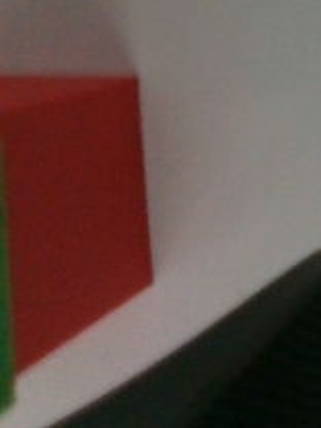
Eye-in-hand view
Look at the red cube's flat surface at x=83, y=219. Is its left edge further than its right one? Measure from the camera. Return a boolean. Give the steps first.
Normal (right, down, forward): x=0.81, y=0.07, z=-0.59
Result: False
